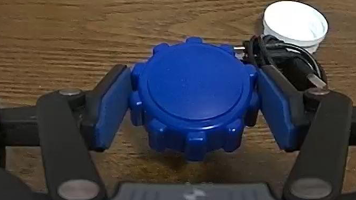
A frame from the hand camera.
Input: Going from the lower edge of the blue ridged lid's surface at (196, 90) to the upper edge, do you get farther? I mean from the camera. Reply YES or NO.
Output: YES
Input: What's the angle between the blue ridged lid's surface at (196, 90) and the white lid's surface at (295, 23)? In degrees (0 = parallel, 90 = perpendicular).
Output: 8 degrees.
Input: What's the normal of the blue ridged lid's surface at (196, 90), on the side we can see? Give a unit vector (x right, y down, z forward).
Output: (-0.01, -0.53, -0.85)
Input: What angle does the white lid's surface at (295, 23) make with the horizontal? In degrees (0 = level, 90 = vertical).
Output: 2 degrees.
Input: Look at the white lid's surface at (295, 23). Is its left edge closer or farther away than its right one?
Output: Closer.
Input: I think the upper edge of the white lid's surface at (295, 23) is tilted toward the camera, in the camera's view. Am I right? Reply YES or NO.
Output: NO
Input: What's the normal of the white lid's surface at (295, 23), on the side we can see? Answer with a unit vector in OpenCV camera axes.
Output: (0.08, -0.62, -0.78)
